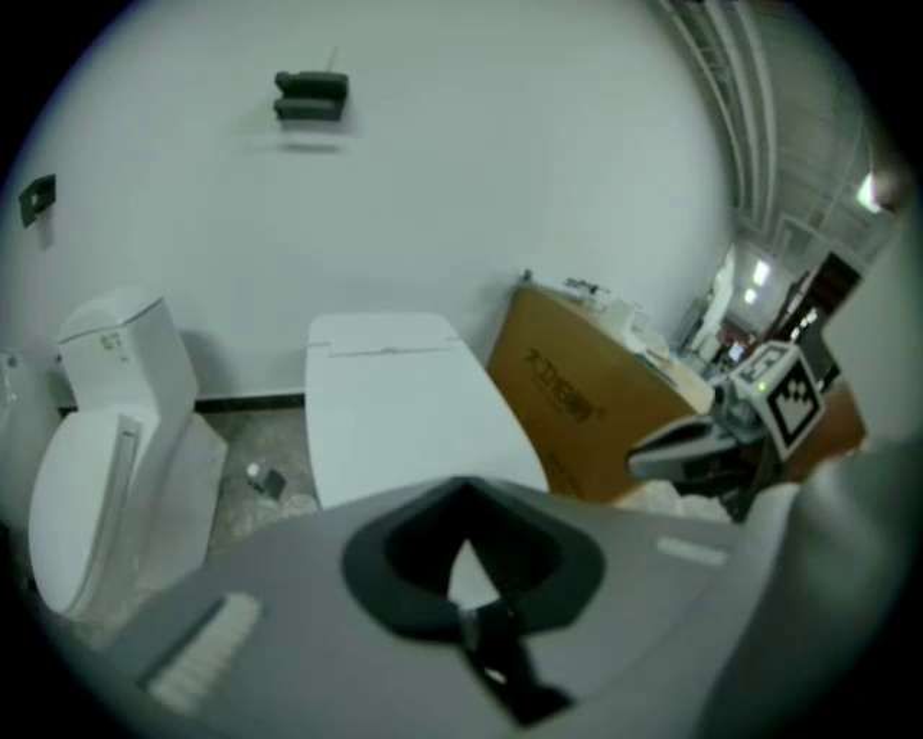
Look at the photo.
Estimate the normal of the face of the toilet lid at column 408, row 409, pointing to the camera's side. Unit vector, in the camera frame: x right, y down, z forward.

[0.27, -0.74, -0.61]

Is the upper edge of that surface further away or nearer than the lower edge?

Further away

